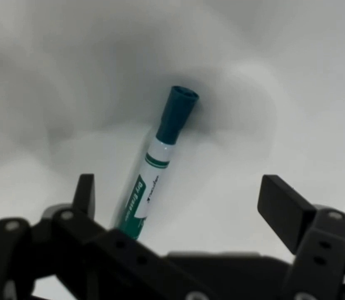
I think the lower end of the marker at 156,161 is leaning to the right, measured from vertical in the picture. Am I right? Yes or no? no
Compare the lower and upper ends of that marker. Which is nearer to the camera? the upper end
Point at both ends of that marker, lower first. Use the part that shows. 126,235 and 185,87
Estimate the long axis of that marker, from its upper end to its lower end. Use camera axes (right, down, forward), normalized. x=-0.35, y=0.84, z=0.42
